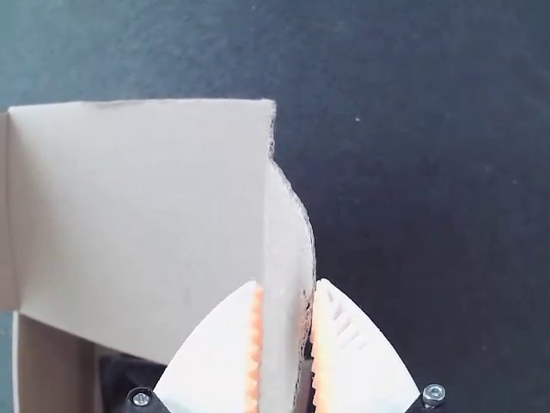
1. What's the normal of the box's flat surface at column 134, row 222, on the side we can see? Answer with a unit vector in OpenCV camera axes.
(-0.31, 0.16, -0.94)
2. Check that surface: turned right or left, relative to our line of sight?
Left
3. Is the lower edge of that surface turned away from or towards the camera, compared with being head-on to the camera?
Away
